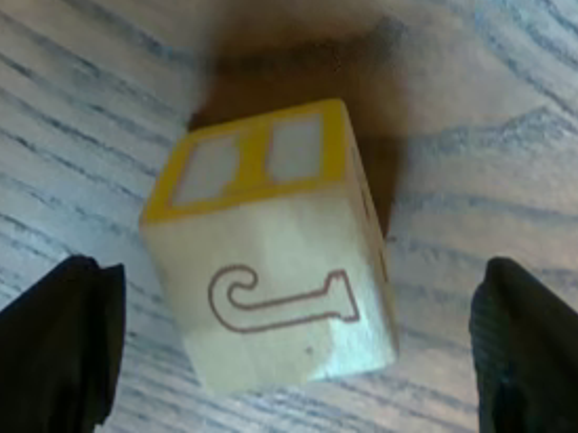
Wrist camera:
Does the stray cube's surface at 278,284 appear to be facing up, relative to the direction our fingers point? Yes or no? yes
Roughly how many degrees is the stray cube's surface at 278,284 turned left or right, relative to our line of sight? 6° left
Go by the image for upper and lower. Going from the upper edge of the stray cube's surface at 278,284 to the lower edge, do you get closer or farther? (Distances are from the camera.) farther
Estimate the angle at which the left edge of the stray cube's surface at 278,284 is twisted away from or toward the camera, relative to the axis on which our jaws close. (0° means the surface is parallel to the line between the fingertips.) 5° away
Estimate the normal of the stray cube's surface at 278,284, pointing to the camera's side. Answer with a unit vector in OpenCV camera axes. [-0.08, 0.47, -0.88]
